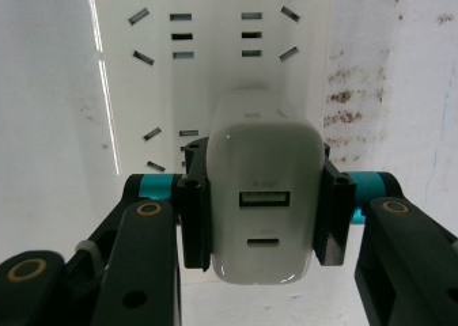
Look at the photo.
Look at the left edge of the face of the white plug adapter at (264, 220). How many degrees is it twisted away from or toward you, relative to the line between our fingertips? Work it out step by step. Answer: Normal (right, down, forward): x=0.07, y=0.33, z=-0.94
Line between the fingertips: x=1.00, y=0.01, z=0.02
Result: 3° toward
